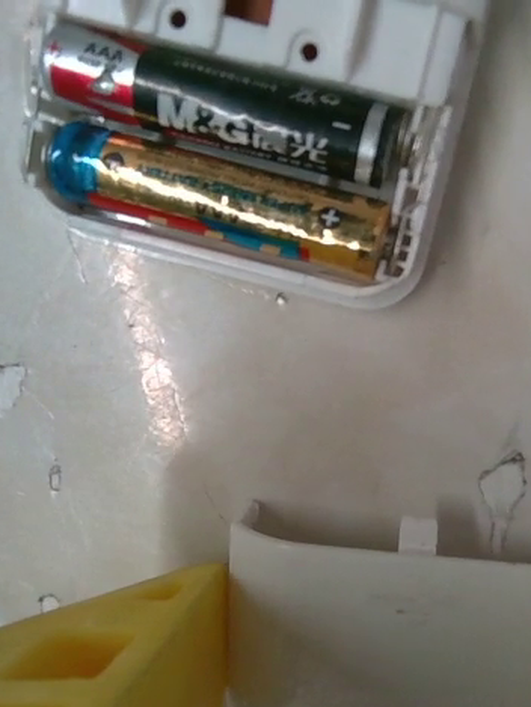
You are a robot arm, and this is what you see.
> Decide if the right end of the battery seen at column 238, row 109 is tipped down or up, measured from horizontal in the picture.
Down
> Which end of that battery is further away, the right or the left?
The left end
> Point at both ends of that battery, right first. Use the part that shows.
column 402, row 152 and column 42, row 57
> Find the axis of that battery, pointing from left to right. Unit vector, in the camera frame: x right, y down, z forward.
[0.94, 0.26, -0.22]
